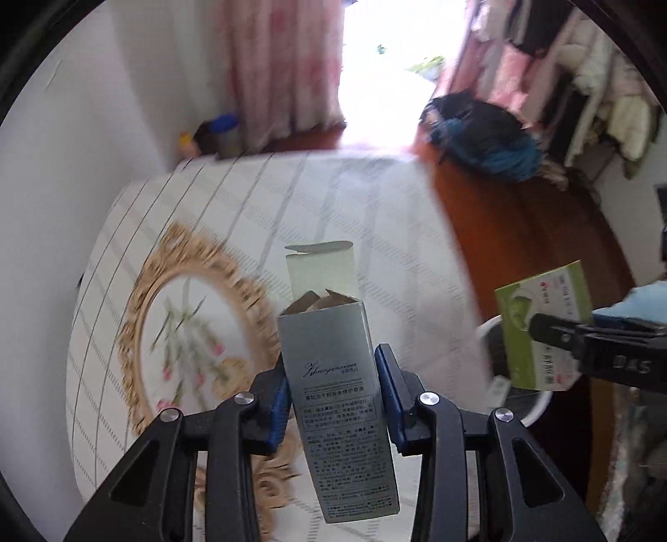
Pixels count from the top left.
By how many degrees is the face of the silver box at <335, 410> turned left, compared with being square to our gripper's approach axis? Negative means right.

2

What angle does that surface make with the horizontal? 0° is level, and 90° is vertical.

13 degrees

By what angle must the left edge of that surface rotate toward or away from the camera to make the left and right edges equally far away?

turn it 2 degrees toward the camera

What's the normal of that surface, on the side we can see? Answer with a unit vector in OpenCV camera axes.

[-0.03, -0.27, -0.96]

